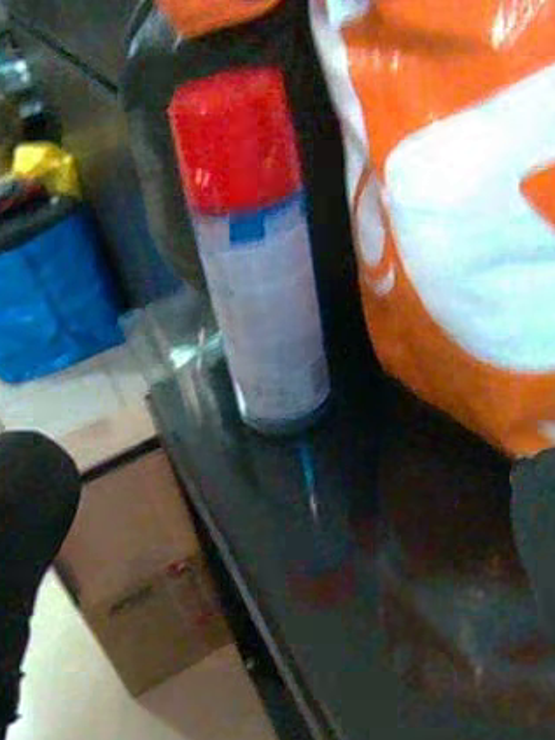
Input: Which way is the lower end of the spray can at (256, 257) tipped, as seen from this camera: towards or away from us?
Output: away
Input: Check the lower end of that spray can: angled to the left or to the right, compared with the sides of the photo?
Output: right
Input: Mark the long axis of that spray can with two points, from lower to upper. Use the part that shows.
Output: (288, 426) and (220, 71)
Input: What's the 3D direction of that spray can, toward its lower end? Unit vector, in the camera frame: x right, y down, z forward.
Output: [0.15, 0.80, 0.57]
